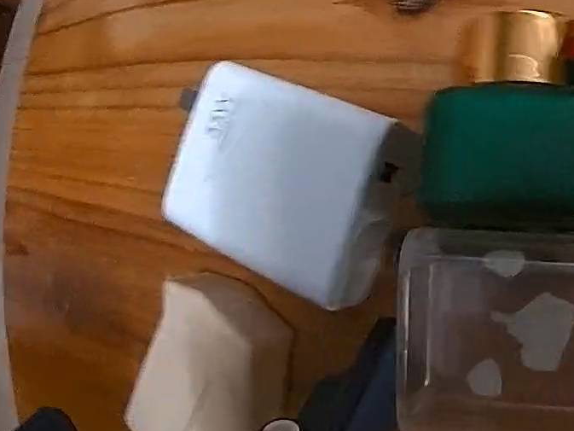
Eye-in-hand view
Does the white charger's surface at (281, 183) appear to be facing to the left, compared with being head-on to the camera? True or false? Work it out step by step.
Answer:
Normal (right, down, forward): [-0.52, -0.05, -0.85]
Result: True
